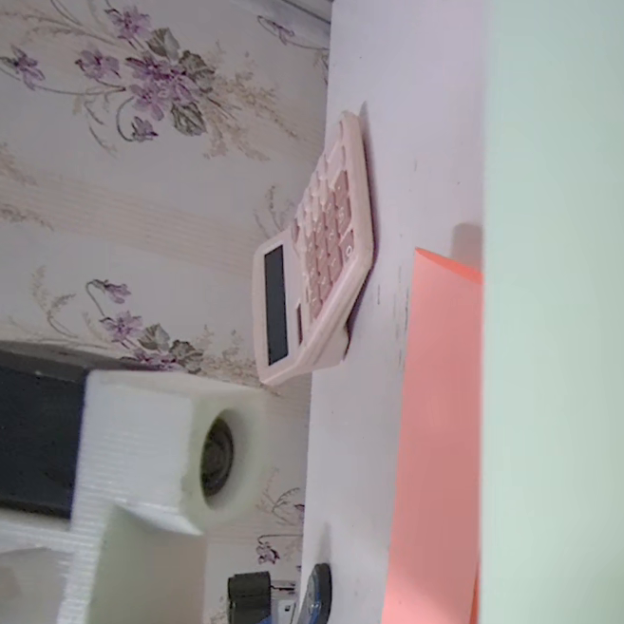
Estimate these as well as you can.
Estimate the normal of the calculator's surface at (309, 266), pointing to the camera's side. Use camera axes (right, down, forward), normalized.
x=-0.93, y=-0.21, z=-0.29
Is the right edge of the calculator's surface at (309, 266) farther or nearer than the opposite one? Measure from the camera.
Nearer.
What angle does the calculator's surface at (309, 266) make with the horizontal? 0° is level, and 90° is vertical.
10 deg.
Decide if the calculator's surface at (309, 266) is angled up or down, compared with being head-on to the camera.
Up.
